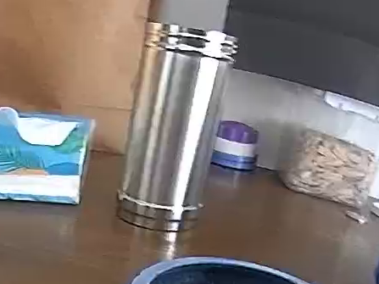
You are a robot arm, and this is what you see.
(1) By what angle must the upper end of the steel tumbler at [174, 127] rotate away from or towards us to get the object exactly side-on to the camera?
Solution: turn it 9° away from us
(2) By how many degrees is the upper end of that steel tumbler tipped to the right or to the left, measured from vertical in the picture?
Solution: 11° to the right
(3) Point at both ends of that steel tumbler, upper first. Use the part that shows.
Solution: [194, 26] and [156, 229]
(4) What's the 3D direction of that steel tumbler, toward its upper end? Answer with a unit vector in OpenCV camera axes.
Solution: (0.18, -0.97, -0.18)
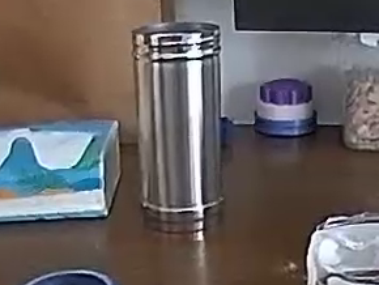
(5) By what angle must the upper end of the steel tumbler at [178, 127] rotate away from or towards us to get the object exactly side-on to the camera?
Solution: turn it 15° away from us
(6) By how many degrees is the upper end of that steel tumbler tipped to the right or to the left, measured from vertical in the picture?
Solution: 1° to the left
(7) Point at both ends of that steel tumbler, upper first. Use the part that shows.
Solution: [177, 22] and [180, 232]
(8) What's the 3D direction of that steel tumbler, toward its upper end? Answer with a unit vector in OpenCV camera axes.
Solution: (-0.02, -0.96, -0.28)
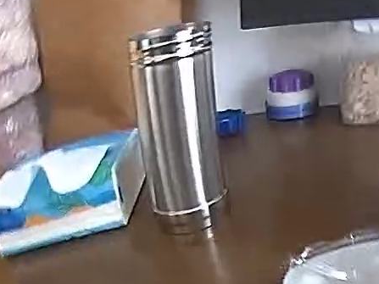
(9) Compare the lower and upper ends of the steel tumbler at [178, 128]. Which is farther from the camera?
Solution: the lower end
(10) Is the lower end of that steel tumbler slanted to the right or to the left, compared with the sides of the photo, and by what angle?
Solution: 7° to the right
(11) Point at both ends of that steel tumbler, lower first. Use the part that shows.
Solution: [195, 230] and [170, 25]
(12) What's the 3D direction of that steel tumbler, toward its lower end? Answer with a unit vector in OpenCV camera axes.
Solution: (0.17, 0.94, 0.28)
